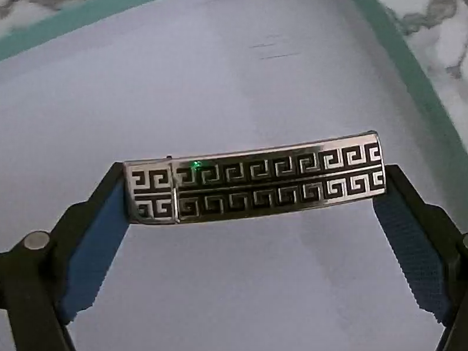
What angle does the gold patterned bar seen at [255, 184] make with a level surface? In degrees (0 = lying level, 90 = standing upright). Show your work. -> Ends: left [125, 196]; right [382, 162]
Axis, right to left (right, down, forward): x=-0.99, y=0.13, z=0.05
Up: x=-0.05, y=-0.19, z=-0.98
Result: 2 degrees
